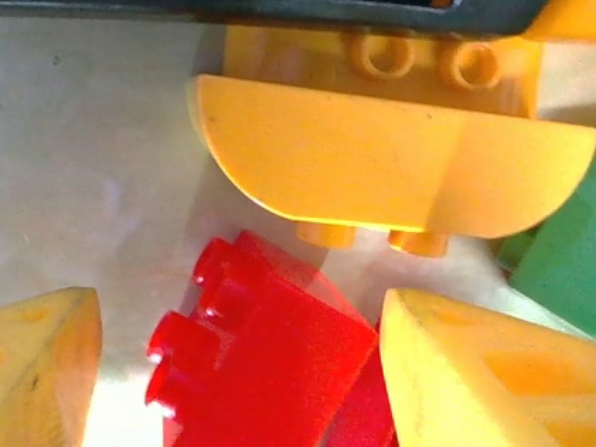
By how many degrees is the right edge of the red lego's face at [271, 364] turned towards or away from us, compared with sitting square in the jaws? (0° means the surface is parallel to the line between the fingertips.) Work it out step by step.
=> Normal (right, down, forward): (0.21, 0.18, -0.96)
Line between the fingertips: (1.00, 0.00, 0.10)
Result: Away by 6°
